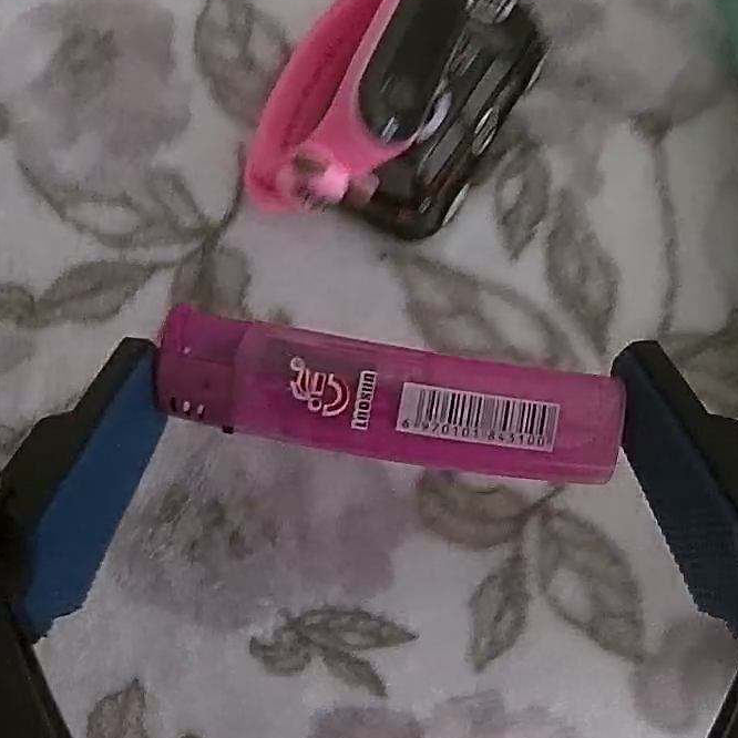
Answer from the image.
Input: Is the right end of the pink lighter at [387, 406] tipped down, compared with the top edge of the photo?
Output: yes
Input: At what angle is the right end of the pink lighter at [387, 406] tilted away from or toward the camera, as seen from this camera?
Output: toward the camera by 1 deg
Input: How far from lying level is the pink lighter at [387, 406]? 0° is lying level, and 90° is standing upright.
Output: 2 deg
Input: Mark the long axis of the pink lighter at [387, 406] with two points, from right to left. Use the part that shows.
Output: [622, 438] and [155, 354]
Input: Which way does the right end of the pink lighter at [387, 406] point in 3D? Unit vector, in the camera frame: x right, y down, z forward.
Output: x=0.98, y=0.18, z=-0.05
